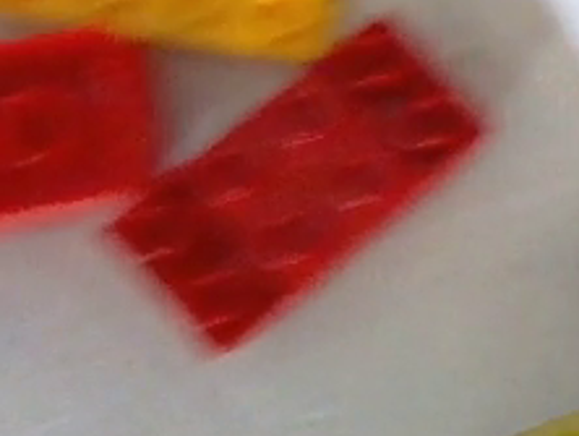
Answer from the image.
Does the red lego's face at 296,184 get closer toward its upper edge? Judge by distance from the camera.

No.

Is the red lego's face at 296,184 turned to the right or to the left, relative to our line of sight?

To the left.

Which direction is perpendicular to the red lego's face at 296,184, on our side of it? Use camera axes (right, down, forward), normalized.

[-0.26, -0.11, -0.96]

